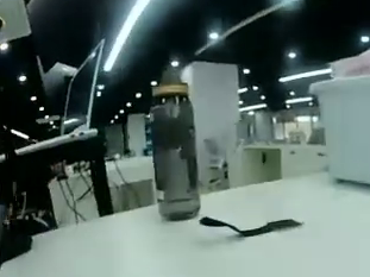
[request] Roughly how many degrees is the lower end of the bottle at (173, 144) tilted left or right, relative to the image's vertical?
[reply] right by 3 degrees
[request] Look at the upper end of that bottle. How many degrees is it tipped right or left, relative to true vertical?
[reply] right by 2 degrees
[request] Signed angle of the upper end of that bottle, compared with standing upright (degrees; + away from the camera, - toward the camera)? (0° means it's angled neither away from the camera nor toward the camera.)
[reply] 2
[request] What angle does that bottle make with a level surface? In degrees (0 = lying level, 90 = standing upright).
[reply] 88 degrees
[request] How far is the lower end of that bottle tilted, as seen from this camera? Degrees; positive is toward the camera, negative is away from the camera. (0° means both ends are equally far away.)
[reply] 2
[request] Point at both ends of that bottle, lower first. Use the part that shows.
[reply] (179, 219) and (171, 69)
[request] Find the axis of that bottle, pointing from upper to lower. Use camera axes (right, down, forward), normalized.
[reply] (0.06, 1.00, -0.05)
